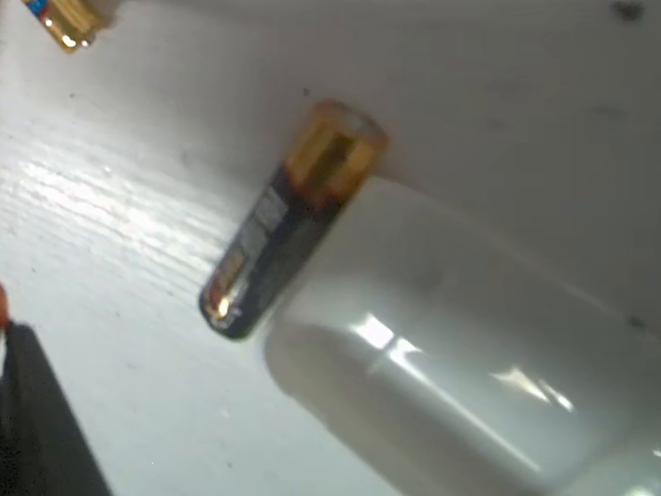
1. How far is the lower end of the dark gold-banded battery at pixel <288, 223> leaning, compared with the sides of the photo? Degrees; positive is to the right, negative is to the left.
-35
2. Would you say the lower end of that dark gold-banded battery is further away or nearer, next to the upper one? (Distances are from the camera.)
Further away
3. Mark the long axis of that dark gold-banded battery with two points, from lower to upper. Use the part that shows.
<214, 329> and <363, 114>
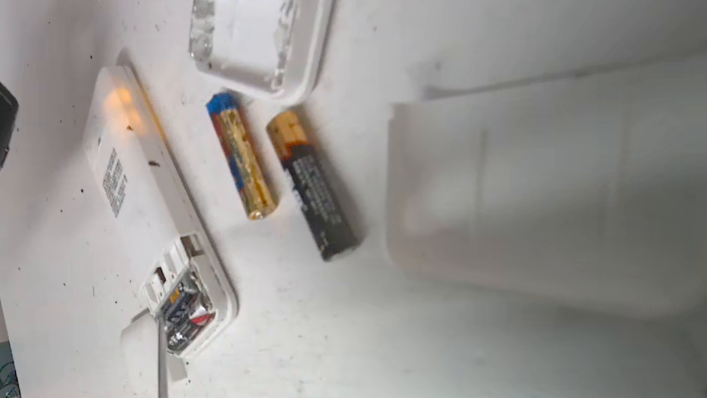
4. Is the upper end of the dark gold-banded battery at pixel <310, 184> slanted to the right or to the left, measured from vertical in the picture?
Left
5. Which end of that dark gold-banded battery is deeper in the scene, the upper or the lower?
Upper
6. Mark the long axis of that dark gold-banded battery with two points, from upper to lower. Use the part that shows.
<279, 114> and <341, 254>
